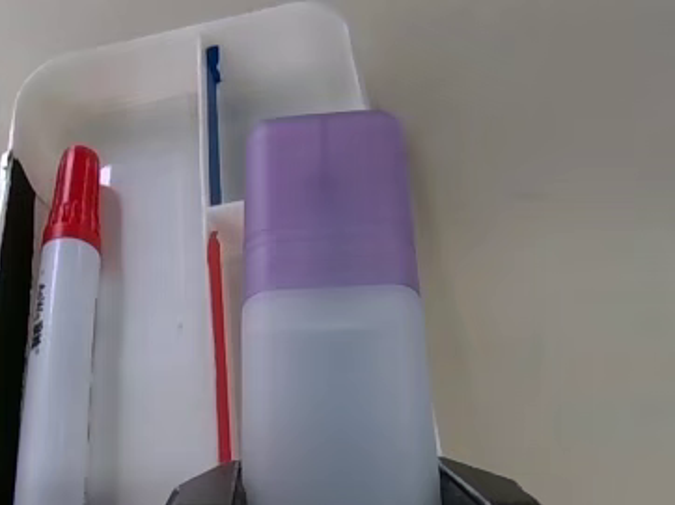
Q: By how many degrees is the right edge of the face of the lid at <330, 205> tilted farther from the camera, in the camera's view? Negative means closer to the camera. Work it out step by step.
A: Normal (right, down, forward): (-0.04, -0.53, -0.85)
Result: -4
